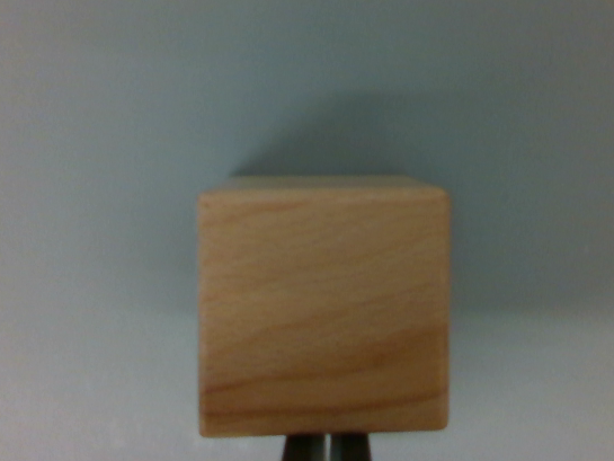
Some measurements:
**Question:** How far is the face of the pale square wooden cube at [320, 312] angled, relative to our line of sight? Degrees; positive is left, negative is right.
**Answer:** -2

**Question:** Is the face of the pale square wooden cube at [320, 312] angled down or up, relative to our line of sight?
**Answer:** down

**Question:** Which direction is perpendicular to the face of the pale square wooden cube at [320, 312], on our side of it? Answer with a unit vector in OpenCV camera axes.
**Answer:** x=0.02, y=0.09, z=-1.00

